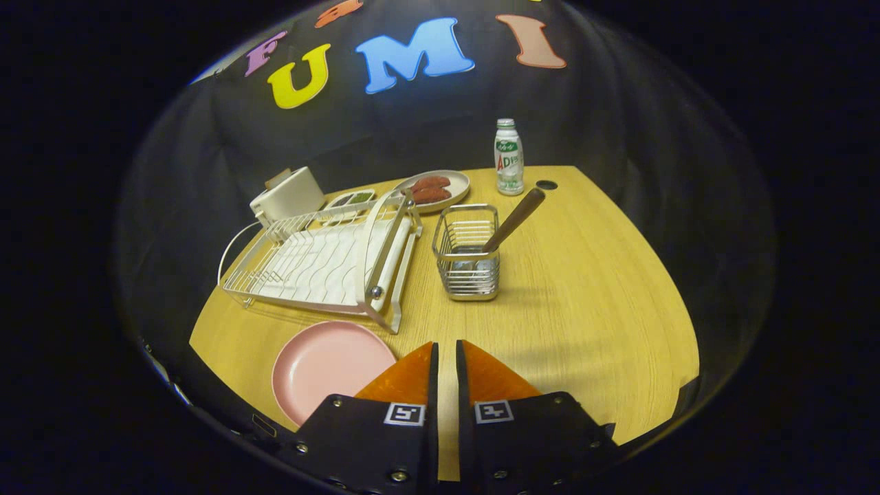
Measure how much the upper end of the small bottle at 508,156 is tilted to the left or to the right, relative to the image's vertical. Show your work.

Ends: upper 504,118; lower 510,195
Result: 5° left

